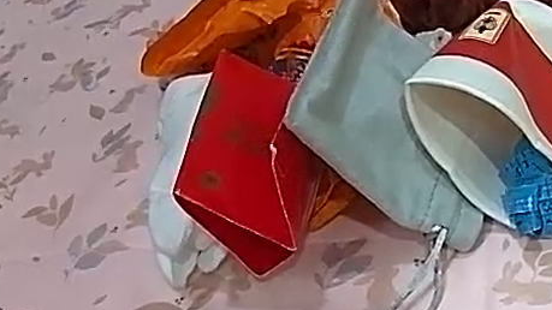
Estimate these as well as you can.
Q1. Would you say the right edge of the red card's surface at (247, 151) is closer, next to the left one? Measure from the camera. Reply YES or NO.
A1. NO

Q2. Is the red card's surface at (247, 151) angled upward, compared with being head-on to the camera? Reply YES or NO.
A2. YES

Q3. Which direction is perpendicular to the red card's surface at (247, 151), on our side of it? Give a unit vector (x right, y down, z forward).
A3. [0.39, -0.65, -0.66]

